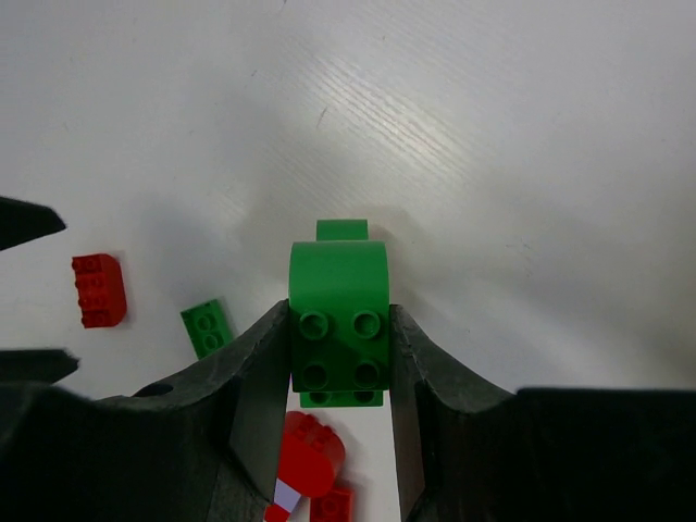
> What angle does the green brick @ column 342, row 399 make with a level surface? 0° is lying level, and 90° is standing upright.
18 degrees.
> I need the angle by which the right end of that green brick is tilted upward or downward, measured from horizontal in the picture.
2 degrees up.
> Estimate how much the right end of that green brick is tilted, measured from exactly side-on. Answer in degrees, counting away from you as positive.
1
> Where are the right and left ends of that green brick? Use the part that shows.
column 383, row 397 and column 300, row 400
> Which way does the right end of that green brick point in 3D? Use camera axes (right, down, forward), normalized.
(1.00, -0.01, 0.04)
